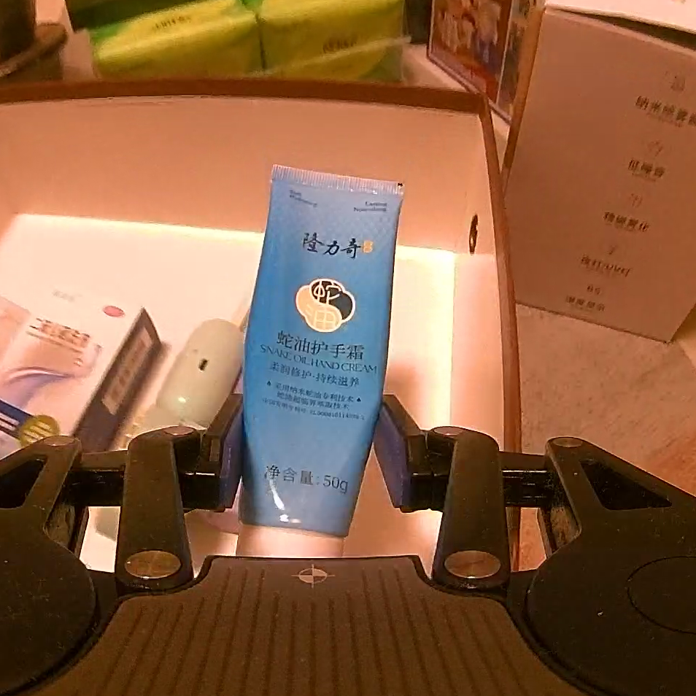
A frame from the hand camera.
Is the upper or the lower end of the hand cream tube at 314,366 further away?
upper
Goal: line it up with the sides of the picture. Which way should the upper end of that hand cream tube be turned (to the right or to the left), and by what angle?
turn it 4° left
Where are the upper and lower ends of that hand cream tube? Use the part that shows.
328,170 and 300,561
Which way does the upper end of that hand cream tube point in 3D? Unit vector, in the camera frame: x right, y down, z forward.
x=0.05, y=-0.96, z=0.28
